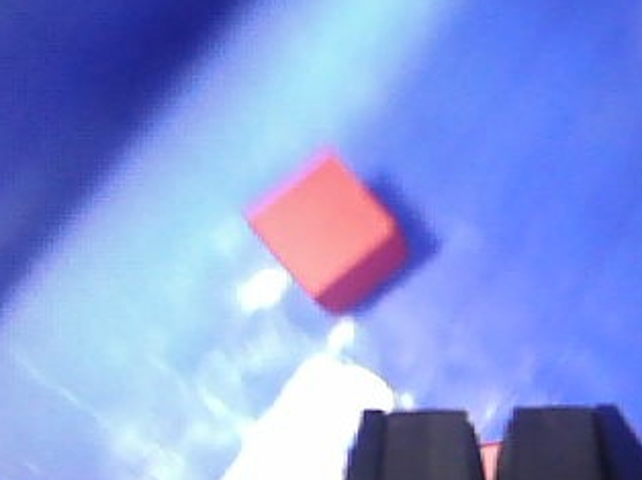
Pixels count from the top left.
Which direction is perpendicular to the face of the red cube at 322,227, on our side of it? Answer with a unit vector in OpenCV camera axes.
(-0.17, -0.30, -0.94)
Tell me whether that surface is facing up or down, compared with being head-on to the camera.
up
